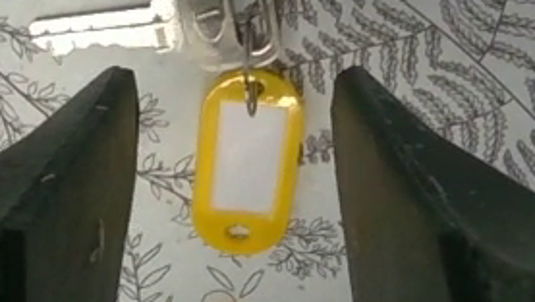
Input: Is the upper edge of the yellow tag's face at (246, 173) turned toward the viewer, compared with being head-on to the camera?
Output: Yep.
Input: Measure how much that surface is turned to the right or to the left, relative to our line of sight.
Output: 3° left.
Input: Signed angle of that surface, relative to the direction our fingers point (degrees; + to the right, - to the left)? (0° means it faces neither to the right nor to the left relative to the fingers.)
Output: -3
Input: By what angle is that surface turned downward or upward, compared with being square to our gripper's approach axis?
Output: 27° up.
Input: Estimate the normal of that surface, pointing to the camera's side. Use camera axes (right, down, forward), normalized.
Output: [-0.02, 0.57, -0.82]
